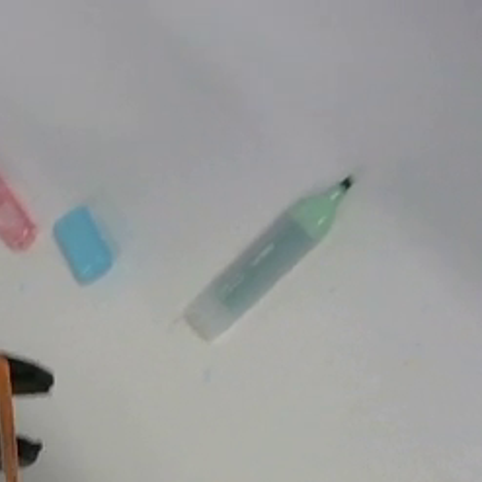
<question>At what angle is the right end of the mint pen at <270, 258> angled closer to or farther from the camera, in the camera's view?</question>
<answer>2° closer</answer>
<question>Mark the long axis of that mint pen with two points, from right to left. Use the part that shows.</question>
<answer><352, 178> and <195, 330></answer>
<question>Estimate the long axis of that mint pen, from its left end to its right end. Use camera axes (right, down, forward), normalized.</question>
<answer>(0.71, -0.71, -0.05)</answer>
